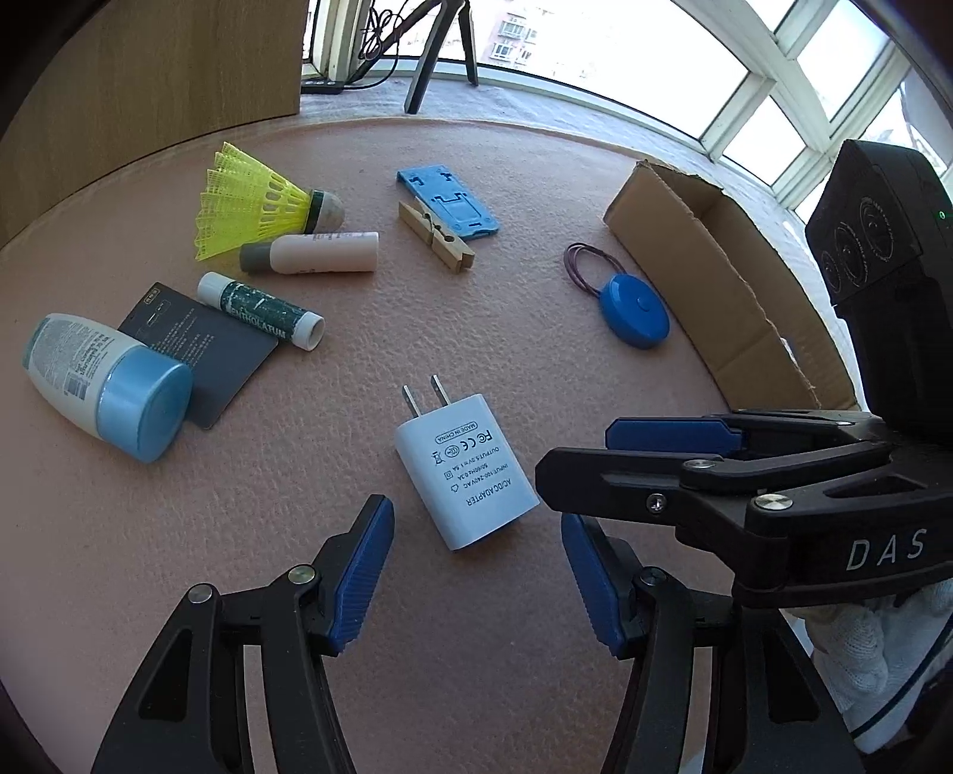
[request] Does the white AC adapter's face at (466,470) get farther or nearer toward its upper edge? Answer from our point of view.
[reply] farther
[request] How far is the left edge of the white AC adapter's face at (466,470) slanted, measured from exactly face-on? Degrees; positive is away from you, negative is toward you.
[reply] -15
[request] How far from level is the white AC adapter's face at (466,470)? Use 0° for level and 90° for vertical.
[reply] 4°
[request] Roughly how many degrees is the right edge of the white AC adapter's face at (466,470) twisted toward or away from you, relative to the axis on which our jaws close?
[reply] 16° away
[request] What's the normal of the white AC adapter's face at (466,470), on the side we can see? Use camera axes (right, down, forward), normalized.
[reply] (0.28, -0.38, -0.88)
